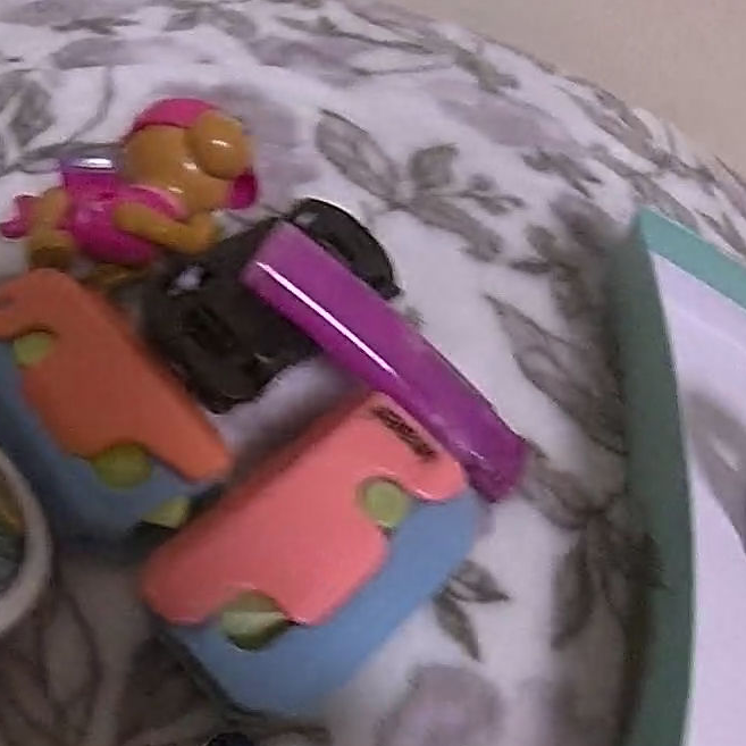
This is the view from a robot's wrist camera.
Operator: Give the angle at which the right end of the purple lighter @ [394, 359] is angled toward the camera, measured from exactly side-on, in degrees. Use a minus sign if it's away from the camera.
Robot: -16
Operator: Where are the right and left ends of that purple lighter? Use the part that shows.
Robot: [519, 482] and [257, 250]
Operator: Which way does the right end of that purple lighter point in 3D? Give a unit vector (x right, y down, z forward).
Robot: x=0.75, y=0.61, z=0.24
